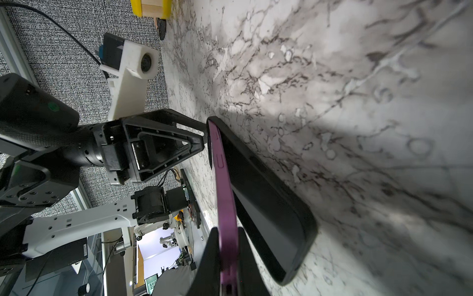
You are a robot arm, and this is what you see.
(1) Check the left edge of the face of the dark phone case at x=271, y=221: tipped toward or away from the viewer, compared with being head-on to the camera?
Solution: Away
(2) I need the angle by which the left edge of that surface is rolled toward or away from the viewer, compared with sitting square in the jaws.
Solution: Away by 61°
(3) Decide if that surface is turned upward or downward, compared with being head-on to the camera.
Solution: Down
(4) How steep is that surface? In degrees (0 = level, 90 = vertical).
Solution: 3°
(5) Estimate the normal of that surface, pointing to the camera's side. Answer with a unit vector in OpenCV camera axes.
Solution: [-0.85, 0.19, -0.49]
